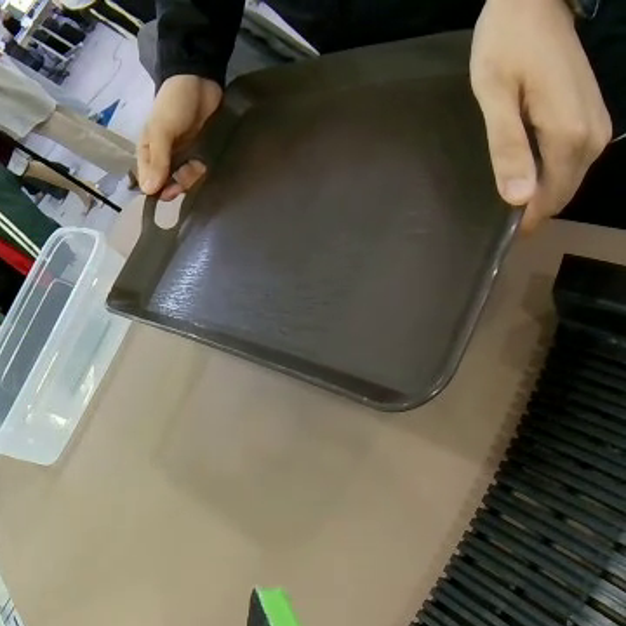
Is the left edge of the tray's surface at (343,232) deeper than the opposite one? Yes.
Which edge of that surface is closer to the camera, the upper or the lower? Lower.
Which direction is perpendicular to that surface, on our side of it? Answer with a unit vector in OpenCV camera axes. [-0.61, -0.47, -0.64]
